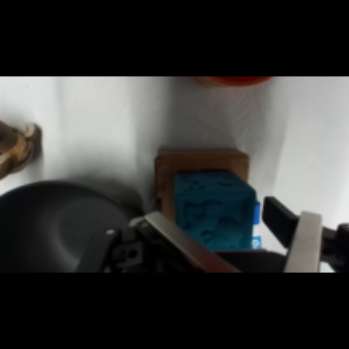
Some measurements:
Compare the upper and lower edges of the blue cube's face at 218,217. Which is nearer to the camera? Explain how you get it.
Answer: Normal (right, down, forward): (-0.02, 0.22, -0.98)
Result: upper
